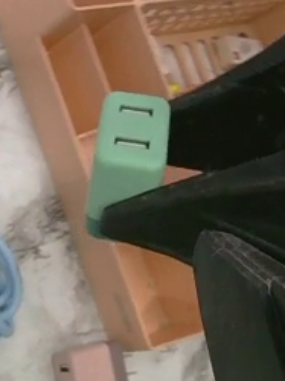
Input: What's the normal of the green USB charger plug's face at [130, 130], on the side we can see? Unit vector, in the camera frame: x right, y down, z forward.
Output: [0.13, -0.65, -0.75]
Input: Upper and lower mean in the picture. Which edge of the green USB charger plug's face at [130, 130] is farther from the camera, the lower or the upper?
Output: upper
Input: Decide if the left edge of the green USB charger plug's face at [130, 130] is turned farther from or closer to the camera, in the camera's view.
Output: closer
